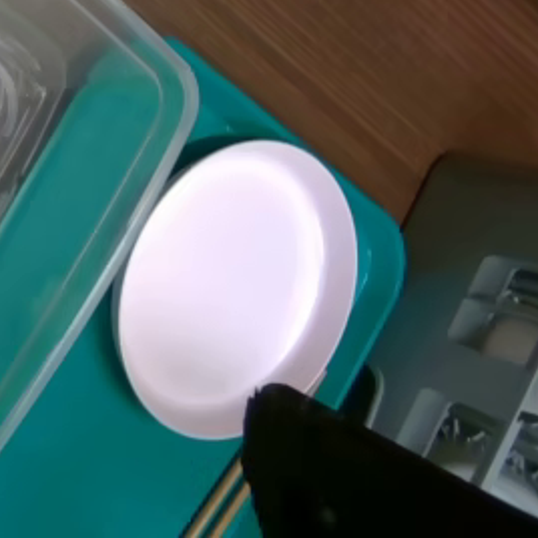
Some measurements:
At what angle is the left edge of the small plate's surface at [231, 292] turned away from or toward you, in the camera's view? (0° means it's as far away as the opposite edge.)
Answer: 45° toward
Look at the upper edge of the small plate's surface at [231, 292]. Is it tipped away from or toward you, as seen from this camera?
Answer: toward
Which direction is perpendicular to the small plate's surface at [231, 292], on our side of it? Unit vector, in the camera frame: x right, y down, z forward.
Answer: (0.71, 0.26, -0.65)
